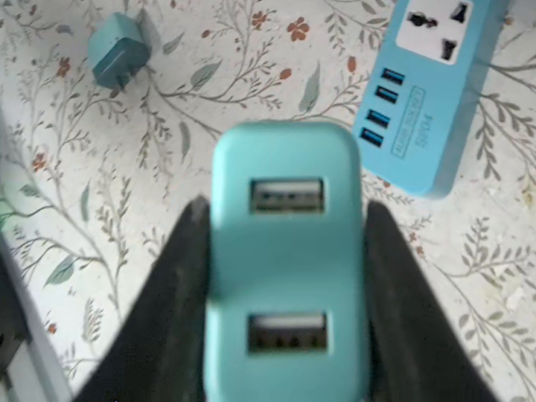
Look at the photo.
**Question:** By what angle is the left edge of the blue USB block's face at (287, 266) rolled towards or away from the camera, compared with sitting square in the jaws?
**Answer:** away by 2 deg

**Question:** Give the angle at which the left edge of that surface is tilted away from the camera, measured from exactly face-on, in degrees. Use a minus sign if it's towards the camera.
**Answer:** 1

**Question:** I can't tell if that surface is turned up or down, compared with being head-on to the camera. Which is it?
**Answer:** down

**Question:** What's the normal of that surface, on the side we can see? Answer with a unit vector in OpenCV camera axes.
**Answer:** x=-0.06, y=0.11, z=-0.99

